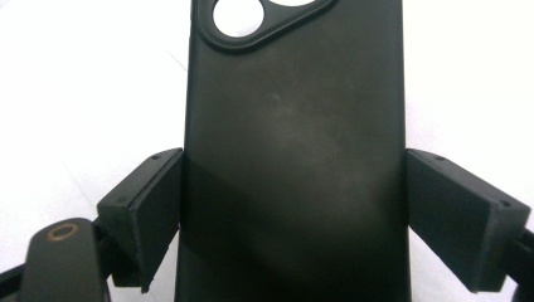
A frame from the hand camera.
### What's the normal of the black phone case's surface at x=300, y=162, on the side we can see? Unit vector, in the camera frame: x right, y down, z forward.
[0.05, -0.03, -1.00]

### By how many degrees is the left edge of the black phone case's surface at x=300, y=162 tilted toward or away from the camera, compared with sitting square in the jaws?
2 degrees toward

